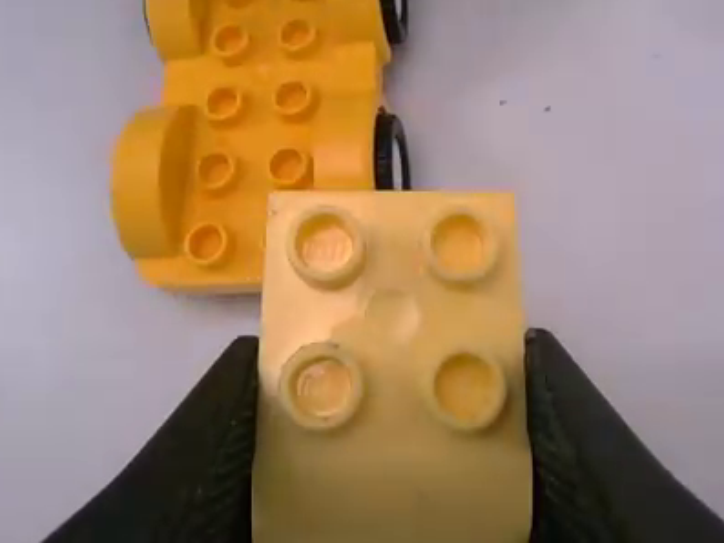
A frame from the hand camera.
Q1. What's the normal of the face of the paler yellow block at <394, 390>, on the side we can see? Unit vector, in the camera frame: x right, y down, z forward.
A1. (-0.05, -0.08, -1.00)

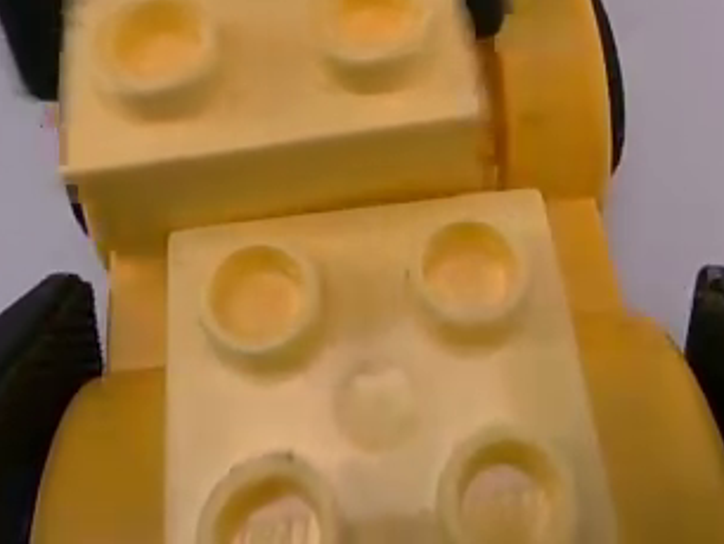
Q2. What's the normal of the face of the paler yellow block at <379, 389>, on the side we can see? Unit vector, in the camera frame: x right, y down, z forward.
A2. (-0.03, -0.30, -0.95)

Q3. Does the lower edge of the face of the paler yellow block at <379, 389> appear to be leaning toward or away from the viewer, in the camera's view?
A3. toward

